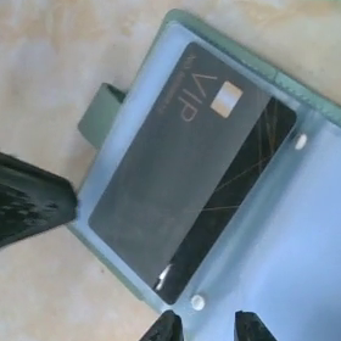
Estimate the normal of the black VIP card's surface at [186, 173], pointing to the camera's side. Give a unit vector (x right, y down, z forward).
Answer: x=-0.57, y=-0.09, z=-0.81
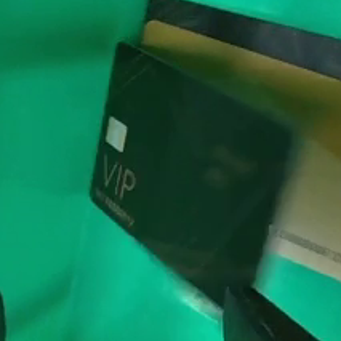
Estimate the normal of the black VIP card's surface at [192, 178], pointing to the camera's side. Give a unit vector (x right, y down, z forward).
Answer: x=-0.69, y=0.09, z=-0.72
